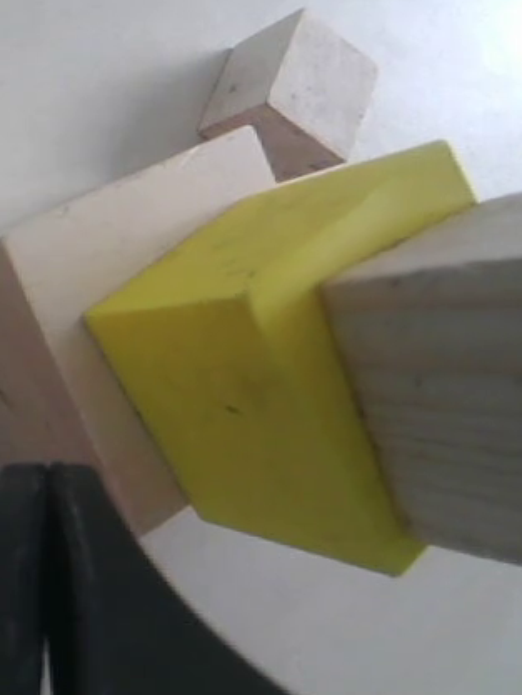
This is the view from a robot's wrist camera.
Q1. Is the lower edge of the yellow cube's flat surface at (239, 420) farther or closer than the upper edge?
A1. farther

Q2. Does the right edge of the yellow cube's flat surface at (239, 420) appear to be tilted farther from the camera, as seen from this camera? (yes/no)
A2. no

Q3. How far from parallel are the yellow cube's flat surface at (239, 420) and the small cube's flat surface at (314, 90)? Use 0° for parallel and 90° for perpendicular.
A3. 90 deg

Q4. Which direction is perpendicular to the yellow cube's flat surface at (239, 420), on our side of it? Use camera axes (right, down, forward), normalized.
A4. x=-0.69, y=0.46, z=-0.56

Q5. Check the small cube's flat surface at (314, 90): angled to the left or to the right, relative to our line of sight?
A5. to the right

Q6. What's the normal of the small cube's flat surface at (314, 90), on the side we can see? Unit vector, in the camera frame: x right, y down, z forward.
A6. x=0.62, y=-0.02, z=-0.79

